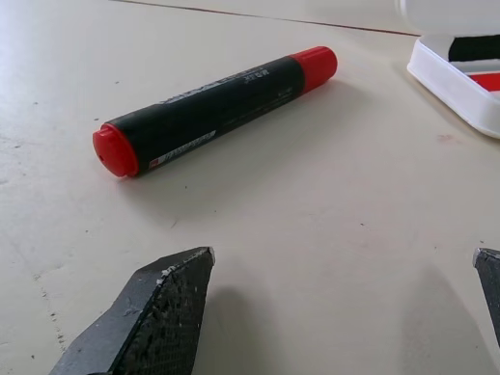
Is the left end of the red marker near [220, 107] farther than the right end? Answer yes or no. no
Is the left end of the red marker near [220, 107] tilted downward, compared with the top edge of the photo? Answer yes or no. yes
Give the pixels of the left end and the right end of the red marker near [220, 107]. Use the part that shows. [100, 158] and [336, 59]
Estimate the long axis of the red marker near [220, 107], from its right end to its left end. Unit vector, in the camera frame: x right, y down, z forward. x=-0.72, y=0.45, z=-0.54
